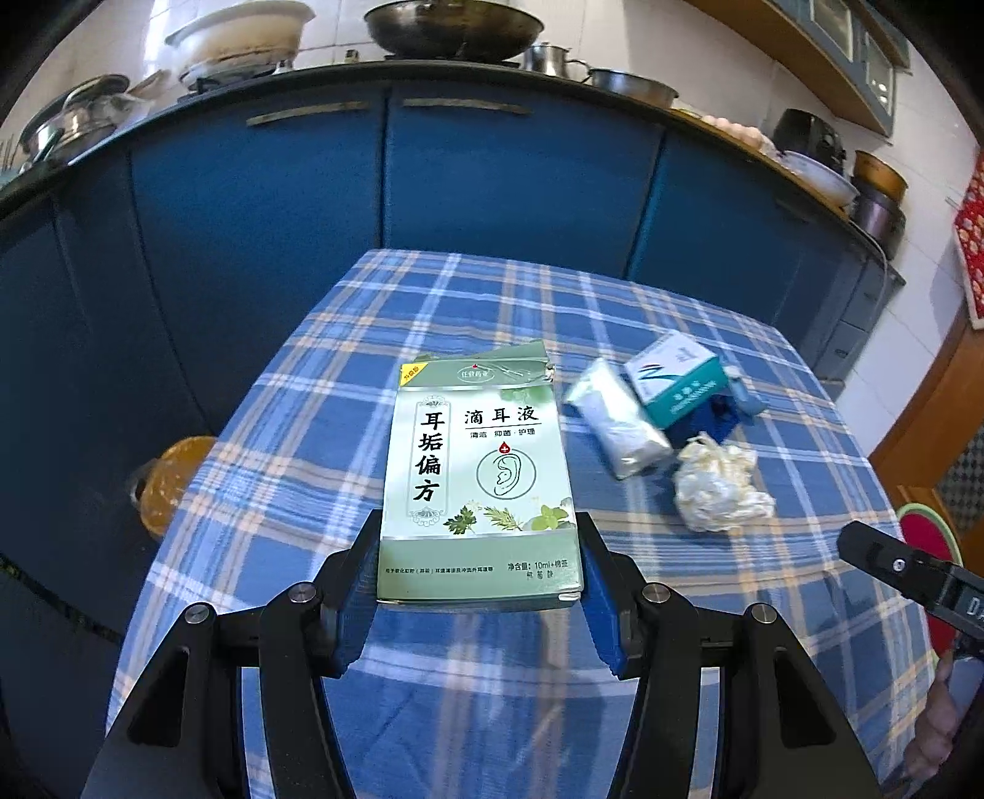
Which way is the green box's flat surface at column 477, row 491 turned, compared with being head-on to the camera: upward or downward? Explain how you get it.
Normal (right, down, forward): (-0.03, -0.64, -0.77)
Result: upward
